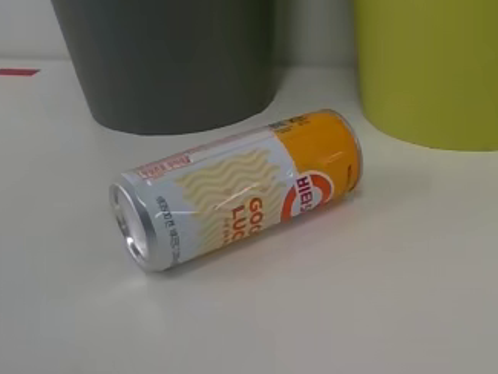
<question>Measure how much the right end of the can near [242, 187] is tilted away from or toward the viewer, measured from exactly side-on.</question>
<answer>away by 22 degrees</answer>
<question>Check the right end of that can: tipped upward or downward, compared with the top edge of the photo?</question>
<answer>up</answer>
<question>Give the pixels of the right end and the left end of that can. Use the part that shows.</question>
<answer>[358, 144] and [122, 233]</answer>
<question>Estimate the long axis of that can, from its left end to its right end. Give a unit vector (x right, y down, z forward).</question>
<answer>(0.87, -0.33, 0.37)</answer>
